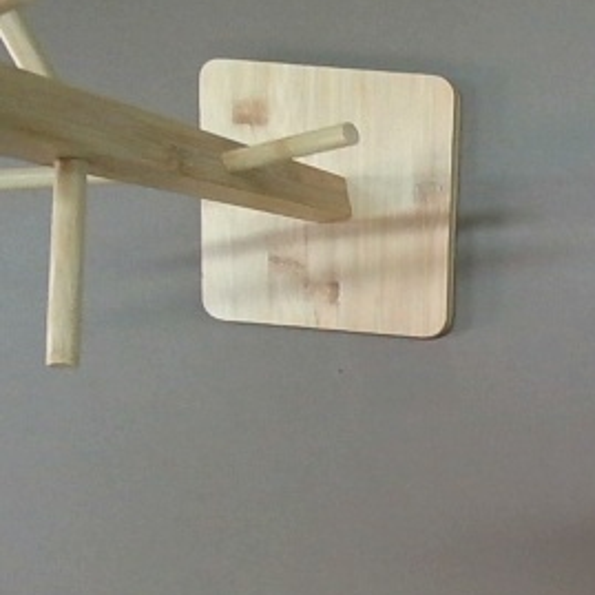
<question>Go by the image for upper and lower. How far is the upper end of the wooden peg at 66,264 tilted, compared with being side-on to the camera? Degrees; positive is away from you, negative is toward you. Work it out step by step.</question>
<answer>Ends: upper 71,158; lower 61,367
Axis, lower to upper (right, down, forward): x=0.04, y=-0.94, z=0.35
Result: 21</answer>
